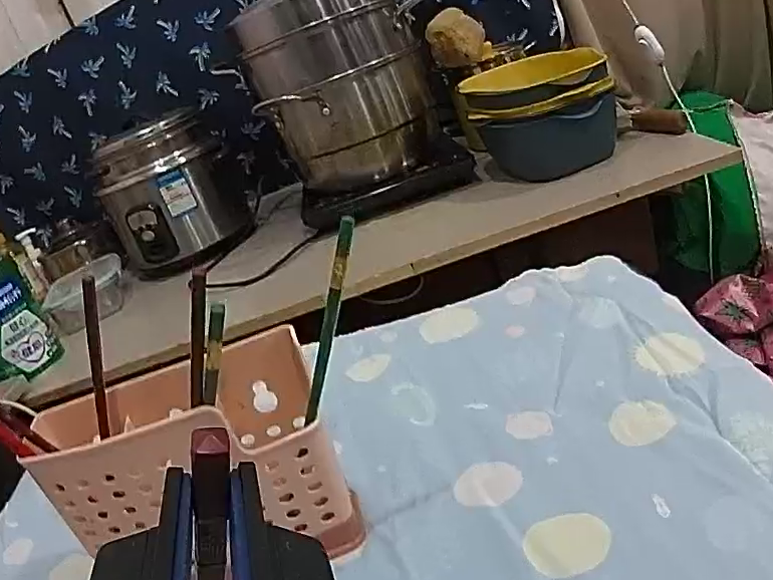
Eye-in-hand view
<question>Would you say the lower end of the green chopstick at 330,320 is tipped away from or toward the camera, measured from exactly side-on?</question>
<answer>Away</answer>
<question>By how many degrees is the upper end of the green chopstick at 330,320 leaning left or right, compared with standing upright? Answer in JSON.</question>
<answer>{"direction": "right", "degrees": 30}</answer>
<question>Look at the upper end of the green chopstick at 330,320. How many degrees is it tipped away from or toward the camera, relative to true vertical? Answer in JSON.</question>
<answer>{"direction": "away", "degrees": 2}</answer>
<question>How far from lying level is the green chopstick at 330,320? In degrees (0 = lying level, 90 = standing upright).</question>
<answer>60 degrees</answer>
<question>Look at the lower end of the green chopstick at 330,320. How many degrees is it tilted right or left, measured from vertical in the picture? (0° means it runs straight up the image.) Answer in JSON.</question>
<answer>{"direction": "left", "degrees": 11}</answer>
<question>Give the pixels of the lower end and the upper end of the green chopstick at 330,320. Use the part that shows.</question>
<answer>309,426 and 348,214</answer>
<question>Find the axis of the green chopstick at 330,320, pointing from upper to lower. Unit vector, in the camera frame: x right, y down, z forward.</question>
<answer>[-0.20, 0.95, 0.25]</answer>
